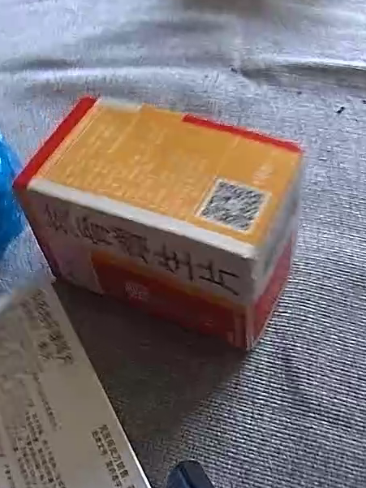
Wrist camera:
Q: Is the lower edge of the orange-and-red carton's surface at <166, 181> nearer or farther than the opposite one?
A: nearer
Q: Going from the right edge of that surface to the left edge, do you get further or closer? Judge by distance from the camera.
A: further
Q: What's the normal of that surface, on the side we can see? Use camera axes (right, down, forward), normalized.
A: x=-0.13, y=-0.60, z=-0.79
